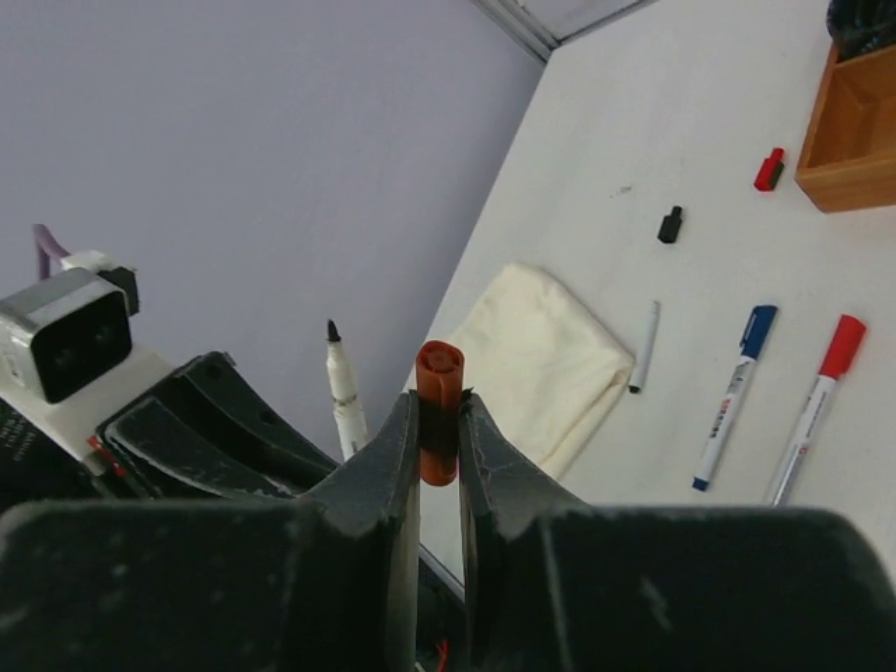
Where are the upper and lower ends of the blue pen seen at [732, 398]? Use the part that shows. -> [767, 304] and [698, 490]
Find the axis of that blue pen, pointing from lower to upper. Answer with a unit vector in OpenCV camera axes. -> x=0.40, y=-0.91, z=0.10
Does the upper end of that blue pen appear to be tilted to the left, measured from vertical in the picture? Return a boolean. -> False
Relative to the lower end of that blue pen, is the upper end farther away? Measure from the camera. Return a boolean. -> True
